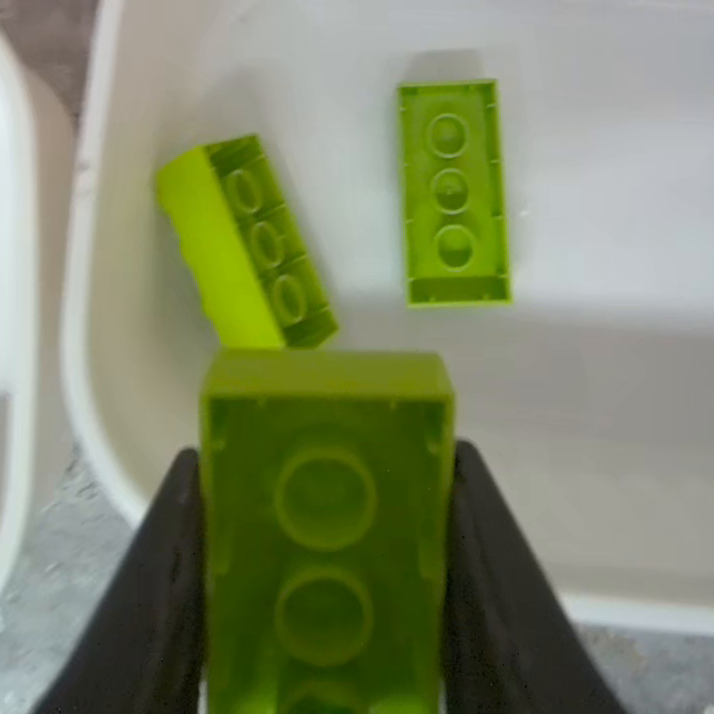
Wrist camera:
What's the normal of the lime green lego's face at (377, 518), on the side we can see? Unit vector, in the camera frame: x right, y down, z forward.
x=0.05, y=0.27, z=-0.96
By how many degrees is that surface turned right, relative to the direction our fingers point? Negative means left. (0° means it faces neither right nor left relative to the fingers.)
0
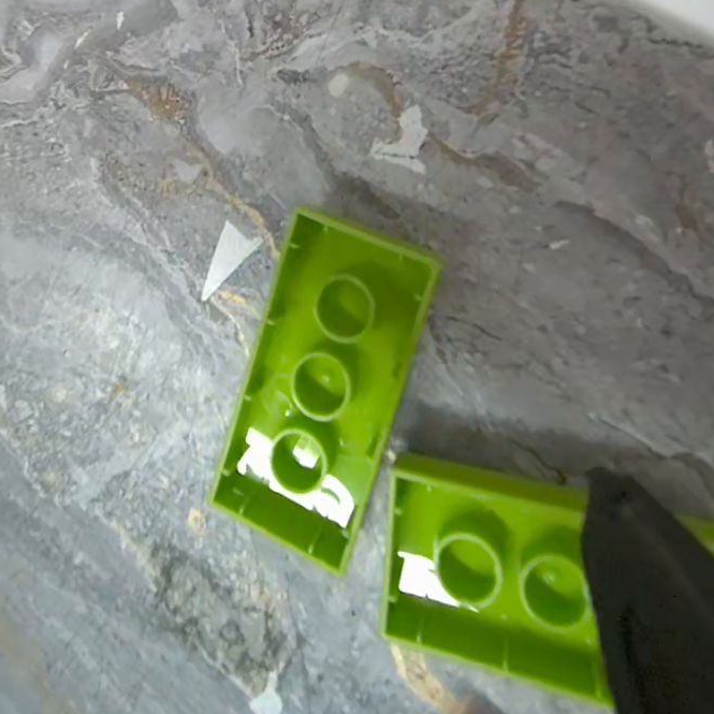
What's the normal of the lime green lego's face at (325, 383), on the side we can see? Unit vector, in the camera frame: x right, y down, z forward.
x=-0.18, y=0.26, z=-0.95
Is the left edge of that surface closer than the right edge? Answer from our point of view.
no
